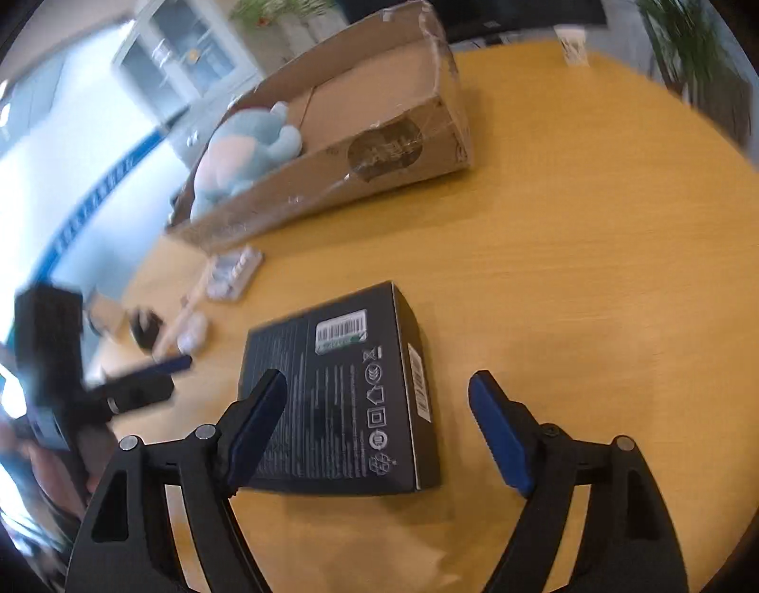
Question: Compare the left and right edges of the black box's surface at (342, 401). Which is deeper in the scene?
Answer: The left edge.

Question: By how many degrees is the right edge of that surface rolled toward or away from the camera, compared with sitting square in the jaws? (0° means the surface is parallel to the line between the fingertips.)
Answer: Toward the camera by 26°.

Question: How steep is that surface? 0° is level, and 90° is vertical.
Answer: 3°.

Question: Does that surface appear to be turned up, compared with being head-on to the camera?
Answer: Yep.

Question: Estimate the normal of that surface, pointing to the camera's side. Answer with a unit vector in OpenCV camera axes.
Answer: (-0.43, -0.52, -0.74)

